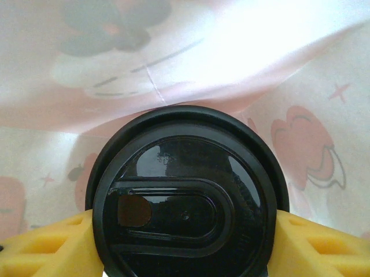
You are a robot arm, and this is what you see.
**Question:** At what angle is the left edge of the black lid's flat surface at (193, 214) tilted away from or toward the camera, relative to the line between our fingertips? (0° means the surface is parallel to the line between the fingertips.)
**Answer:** toward the camera by 2 deg

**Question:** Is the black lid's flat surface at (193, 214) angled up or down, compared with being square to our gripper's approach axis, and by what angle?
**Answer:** up by 29 deg

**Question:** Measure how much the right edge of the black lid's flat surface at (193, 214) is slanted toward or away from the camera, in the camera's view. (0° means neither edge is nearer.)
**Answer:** away from the camera by 3 deg

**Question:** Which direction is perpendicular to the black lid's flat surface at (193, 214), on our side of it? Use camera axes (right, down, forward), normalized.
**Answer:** x=0.01, y=-0.06, z=-1.00

